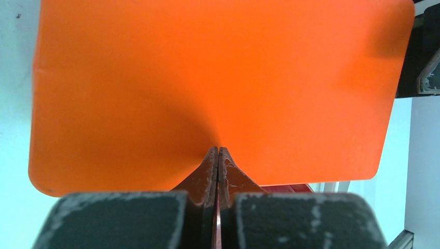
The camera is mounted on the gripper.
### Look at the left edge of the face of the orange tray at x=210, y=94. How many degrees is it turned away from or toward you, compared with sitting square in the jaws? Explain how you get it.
Normal (right, down, forward): [0.34, 0.19, -0.92]
Line between the fingertips: [1.00, -0.01, -0.01]
Result: 20 deg toward

